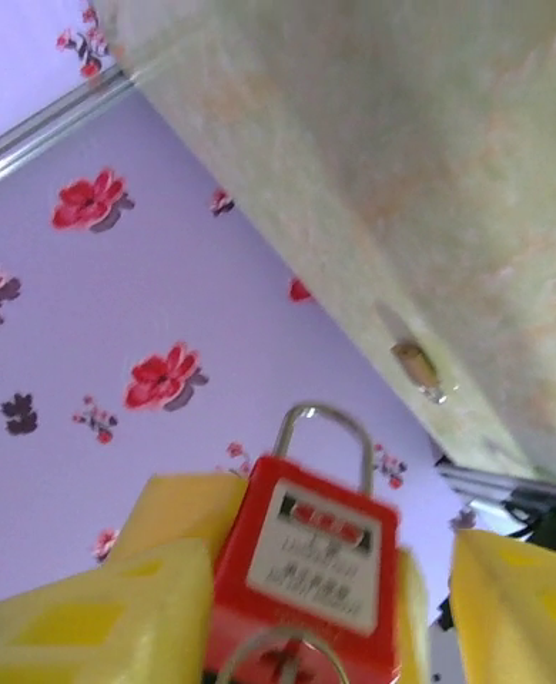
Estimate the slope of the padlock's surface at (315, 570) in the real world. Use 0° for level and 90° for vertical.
46°

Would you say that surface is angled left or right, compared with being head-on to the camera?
right

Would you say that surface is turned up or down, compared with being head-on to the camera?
up

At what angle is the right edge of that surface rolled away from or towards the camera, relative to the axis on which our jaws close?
25° away

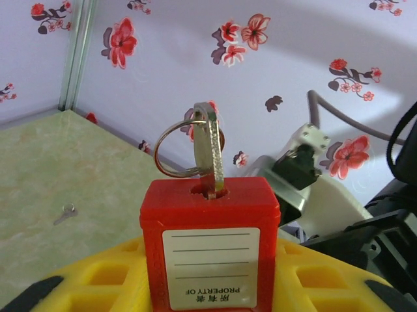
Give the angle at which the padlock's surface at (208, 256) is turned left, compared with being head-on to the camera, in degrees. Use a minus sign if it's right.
-1

